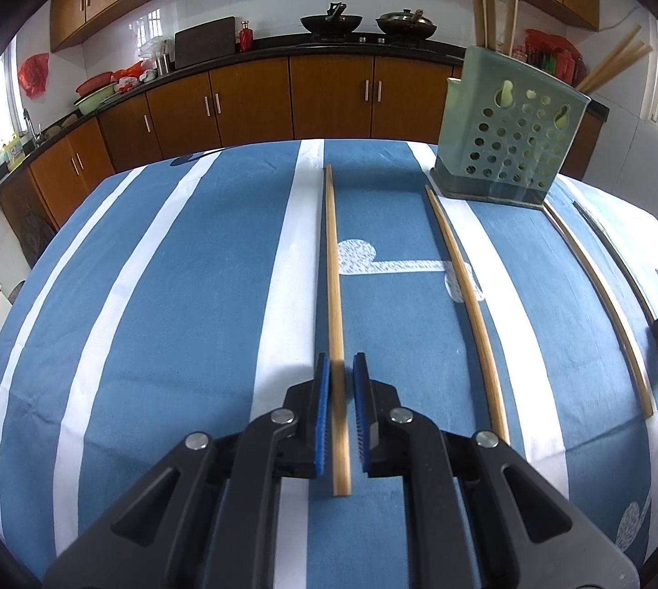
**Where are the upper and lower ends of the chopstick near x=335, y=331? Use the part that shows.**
x=329, y=165 and x=343, y=496

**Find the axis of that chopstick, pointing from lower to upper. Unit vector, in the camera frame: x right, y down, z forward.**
(-0.02, -0.78, 0.63)

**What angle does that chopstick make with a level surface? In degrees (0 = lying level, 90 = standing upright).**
0°

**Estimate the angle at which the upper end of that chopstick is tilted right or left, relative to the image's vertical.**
Left by 2°

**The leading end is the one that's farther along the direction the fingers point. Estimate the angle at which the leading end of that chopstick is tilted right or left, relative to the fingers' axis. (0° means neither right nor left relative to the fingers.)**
Left by 3°

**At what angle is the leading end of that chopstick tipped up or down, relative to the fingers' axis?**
Up by 36°

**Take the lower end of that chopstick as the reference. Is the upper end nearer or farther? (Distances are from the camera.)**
Farther

